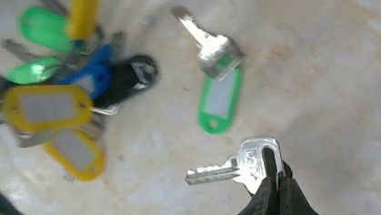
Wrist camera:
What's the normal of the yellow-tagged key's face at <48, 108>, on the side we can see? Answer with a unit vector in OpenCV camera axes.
x=0.87, y=0.04, z=-0.50

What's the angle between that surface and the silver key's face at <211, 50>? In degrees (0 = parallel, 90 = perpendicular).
85°

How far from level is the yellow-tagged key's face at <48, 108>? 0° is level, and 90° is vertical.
83°

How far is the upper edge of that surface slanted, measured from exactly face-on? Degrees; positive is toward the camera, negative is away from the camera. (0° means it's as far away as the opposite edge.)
3

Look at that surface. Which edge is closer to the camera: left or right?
the left edge

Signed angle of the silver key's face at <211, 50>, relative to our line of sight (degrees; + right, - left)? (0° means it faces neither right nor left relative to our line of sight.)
-21

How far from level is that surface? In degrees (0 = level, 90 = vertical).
6°

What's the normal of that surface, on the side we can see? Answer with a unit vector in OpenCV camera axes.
x=-0.41, y=-0.04, z=-0.91

